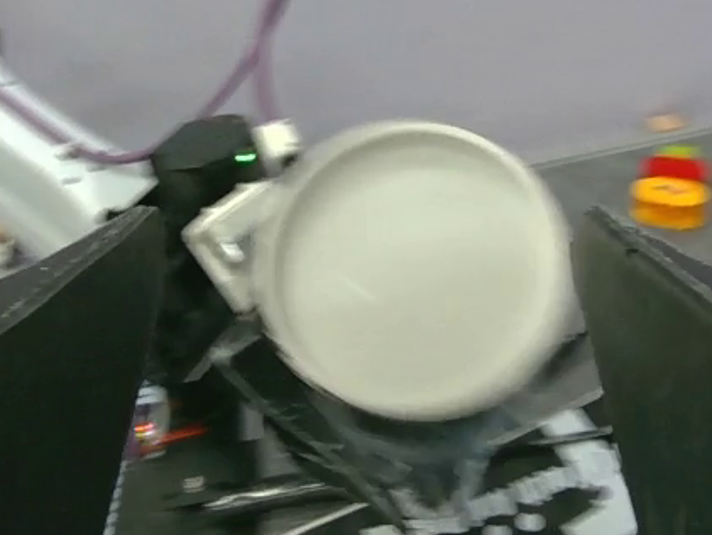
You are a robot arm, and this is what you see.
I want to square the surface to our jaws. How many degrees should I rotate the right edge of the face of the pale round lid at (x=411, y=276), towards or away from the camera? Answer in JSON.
{"turn": "away", "degrees": 9}
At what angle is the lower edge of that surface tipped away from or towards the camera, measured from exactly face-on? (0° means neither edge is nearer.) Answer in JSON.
{"direction": "towards", "degrees": 15}
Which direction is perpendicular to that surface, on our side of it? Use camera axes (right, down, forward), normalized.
[-0.18, -0.27, -0.95]
